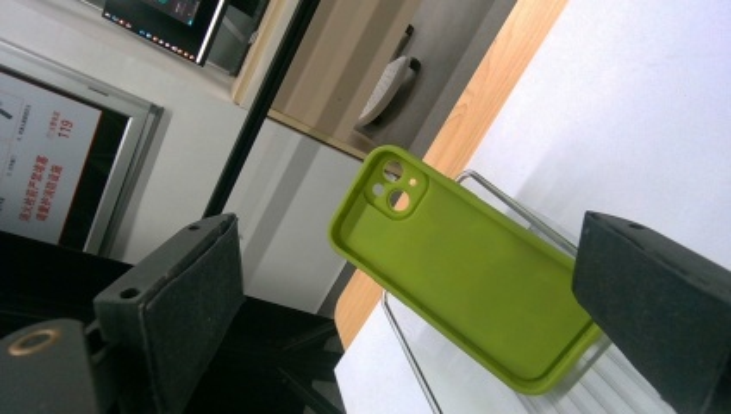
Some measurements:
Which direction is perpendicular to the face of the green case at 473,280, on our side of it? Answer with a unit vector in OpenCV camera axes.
x=-0.40, y=0.08, z=-0.91
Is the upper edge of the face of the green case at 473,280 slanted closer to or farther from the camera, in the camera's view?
Closer.
